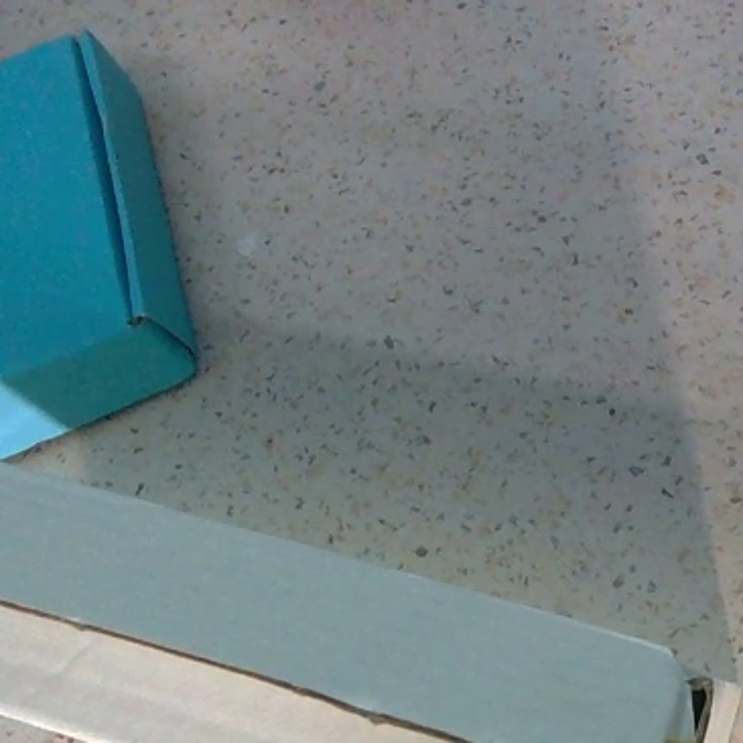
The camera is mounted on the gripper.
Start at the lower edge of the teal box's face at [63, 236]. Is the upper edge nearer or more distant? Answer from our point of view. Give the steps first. Normal (right, down, forward): [-0.40, -0.41, -0.82]
Result: More distant
